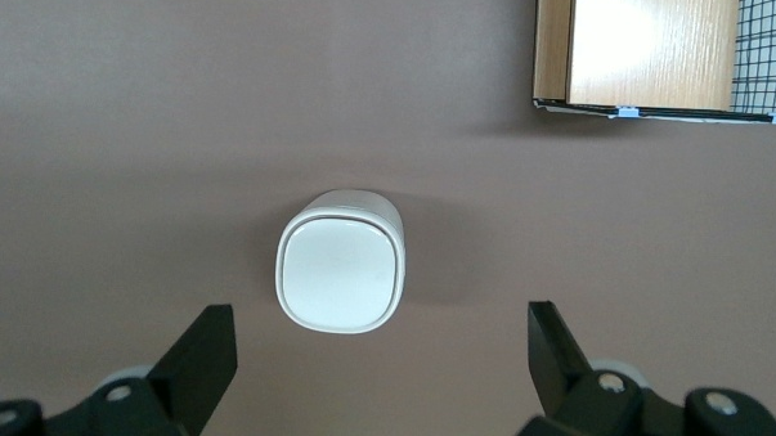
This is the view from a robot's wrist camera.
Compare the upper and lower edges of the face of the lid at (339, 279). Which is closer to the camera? upper
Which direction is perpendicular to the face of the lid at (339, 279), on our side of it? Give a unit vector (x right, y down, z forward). [-0.03, 0.24, -0.97]
